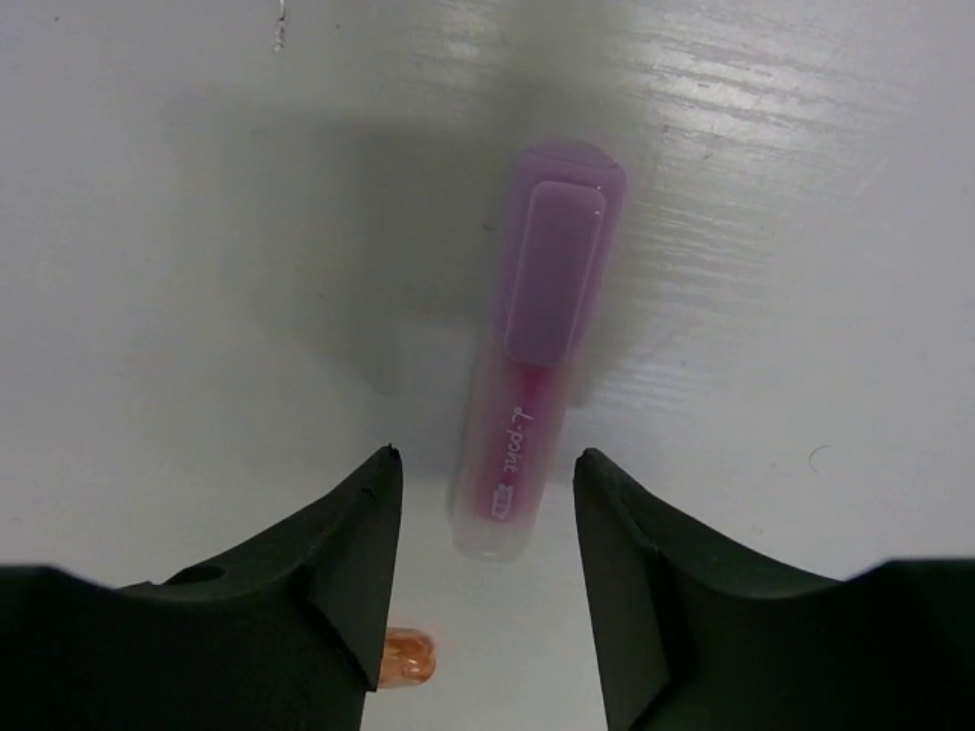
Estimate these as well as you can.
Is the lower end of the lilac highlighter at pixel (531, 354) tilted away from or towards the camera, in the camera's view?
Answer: away from the camera
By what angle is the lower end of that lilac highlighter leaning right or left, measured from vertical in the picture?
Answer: 13° left
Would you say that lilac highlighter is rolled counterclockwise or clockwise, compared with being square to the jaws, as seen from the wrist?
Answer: clockwise
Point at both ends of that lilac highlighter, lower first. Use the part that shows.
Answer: (485, 559) and (579, 142)
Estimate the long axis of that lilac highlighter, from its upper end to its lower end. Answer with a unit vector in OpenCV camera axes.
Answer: [-0.14, 0.82, 0.56]
